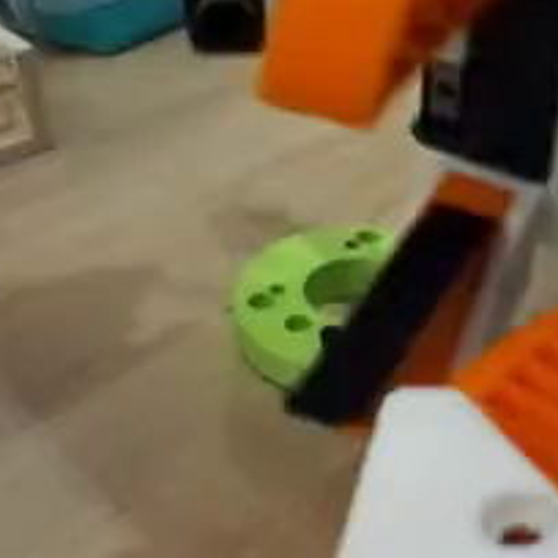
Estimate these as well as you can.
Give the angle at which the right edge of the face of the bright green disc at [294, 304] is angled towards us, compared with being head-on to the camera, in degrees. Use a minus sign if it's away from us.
5
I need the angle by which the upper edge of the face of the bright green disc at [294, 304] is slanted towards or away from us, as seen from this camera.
Away by 50°
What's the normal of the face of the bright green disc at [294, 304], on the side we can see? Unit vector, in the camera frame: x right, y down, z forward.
x=-0.06, y=-0.78, z=-0.62
